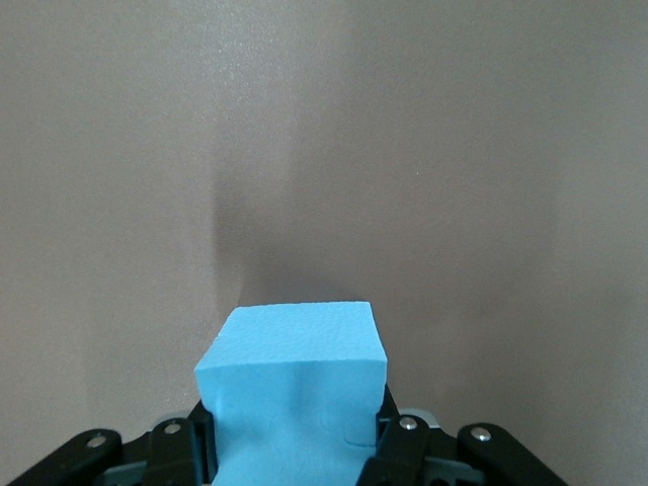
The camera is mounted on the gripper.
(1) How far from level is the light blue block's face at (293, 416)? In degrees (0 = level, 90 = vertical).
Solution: 4°
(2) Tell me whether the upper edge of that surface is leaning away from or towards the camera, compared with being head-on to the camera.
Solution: towards
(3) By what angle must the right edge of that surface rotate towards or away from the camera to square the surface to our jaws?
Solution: 0°
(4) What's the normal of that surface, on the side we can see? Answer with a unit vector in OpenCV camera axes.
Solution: (0.01, 0.09, -1.00)
